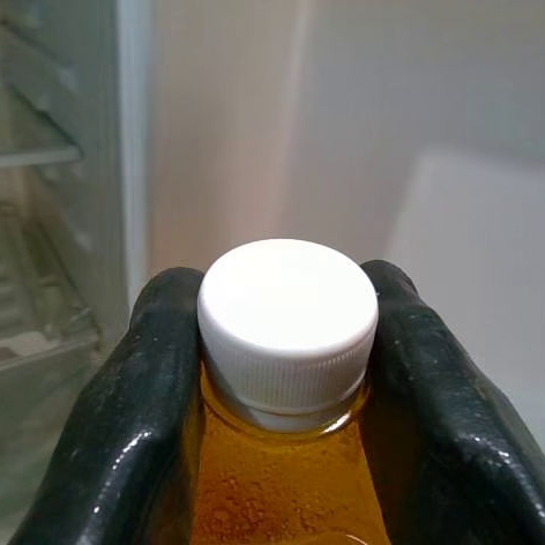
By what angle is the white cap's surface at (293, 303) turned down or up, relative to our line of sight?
46 deg up
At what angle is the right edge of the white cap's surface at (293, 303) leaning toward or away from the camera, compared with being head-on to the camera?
7 deg away from the camera
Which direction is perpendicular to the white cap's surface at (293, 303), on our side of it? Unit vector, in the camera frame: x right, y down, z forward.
(0.05, -0.76, -0.64)
